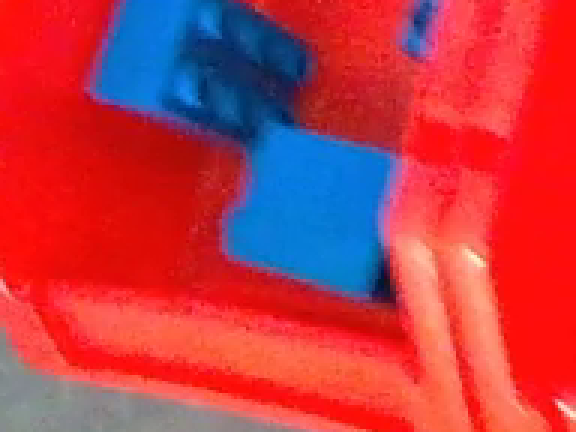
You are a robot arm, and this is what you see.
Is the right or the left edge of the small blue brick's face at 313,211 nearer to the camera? right
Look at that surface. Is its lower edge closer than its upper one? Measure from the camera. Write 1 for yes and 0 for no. 1
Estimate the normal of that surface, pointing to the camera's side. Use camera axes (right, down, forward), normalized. x=-0.55, y=-0.20, z=-0.81
